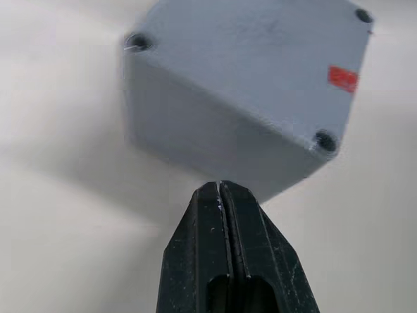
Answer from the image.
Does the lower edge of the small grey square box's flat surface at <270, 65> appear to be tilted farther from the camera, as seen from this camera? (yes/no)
no
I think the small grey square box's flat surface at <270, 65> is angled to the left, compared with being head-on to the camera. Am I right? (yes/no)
no
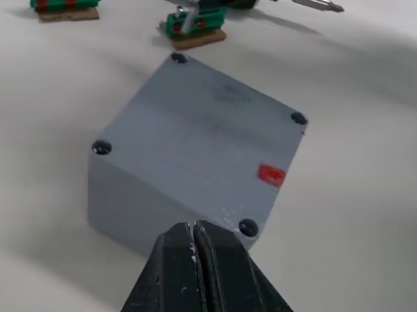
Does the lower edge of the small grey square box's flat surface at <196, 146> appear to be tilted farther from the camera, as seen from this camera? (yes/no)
no
